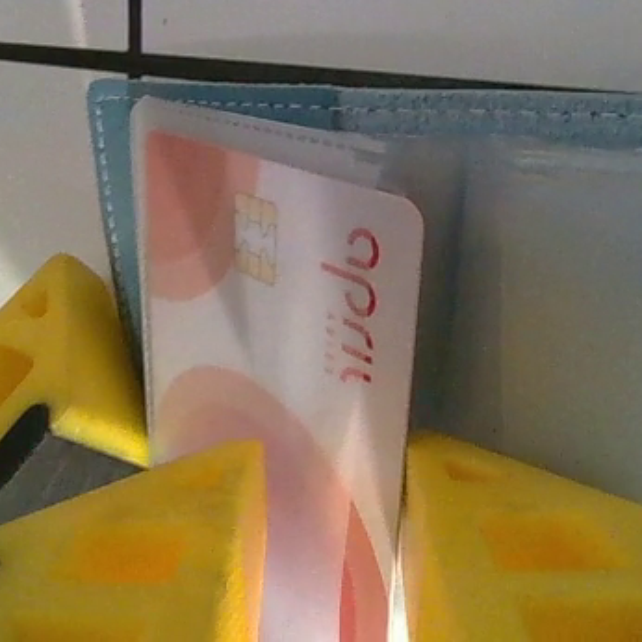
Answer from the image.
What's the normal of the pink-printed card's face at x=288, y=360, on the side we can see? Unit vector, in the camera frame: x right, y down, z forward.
x=-0.54, y=0.29, z=-0.79
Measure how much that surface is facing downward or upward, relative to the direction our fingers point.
16 degrees upward
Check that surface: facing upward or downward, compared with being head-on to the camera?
downward
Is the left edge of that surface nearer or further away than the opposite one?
further away
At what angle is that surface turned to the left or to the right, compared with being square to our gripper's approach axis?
34 degrees to the left
